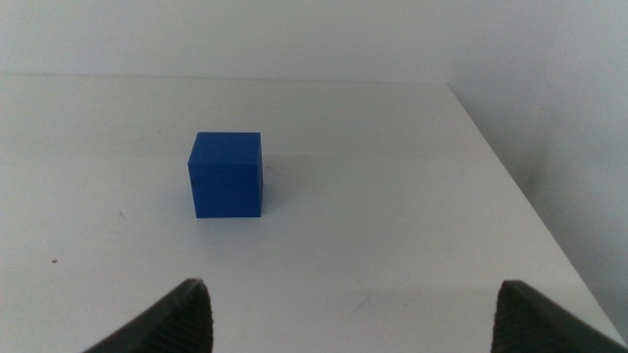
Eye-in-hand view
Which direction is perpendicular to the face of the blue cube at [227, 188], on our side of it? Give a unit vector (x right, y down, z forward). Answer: x=0.07, y=0.59, z=-0.80
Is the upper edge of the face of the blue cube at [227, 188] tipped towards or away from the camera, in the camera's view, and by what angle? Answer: 38 degrees towards
